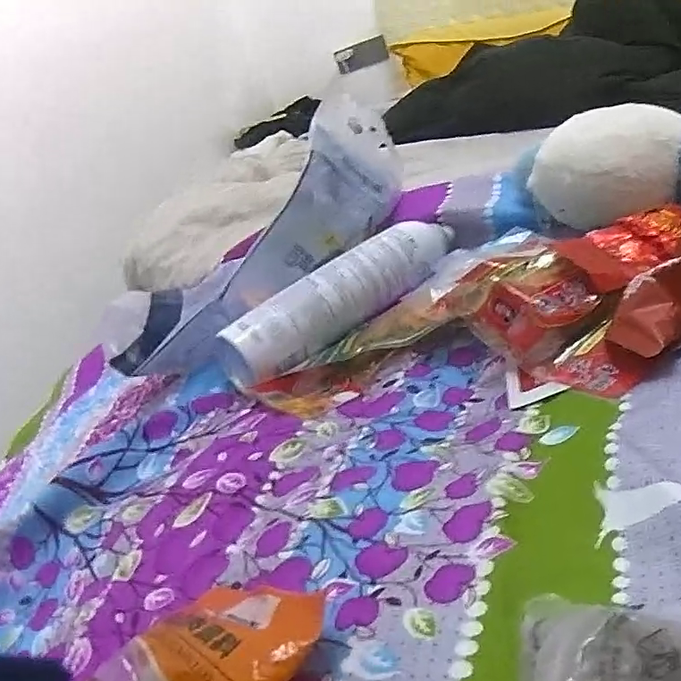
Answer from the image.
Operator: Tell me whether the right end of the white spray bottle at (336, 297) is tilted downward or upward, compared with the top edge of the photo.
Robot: up
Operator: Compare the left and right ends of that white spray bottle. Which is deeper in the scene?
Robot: right
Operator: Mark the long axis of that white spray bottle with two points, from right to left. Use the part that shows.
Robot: (452, 231) and (224, 372)
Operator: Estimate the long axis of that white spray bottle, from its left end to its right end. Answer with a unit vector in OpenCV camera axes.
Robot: (0.74, -0.49, 0.47)
